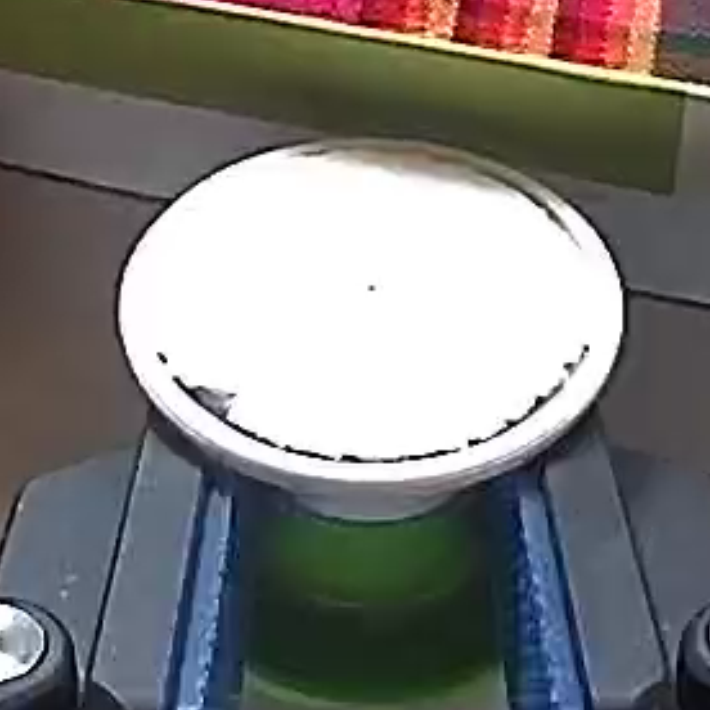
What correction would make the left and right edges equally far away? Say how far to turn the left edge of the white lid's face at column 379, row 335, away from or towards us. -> turn it towards us by 1°
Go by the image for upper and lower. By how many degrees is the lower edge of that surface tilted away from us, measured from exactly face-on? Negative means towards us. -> -43
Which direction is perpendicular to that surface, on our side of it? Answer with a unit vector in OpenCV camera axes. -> (-0.03, -0.67, -0.74)
